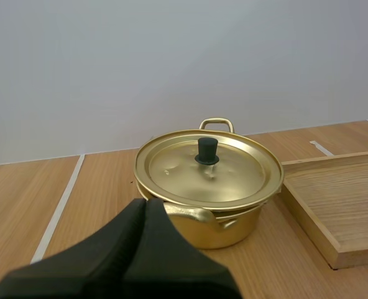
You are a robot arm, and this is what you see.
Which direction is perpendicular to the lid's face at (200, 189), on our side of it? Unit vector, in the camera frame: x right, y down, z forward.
[-0.01, -0.87, -0.49]
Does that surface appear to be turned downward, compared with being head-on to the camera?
No.
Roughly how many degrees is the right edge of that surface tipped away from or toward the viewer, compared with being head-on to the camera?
Away by 3°.
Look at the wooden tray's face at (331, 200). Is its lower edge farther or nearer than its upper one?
Nearer.
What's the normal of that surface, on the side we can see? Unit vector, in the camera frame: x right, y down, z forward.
[-0.07, -0.87, -0.49]
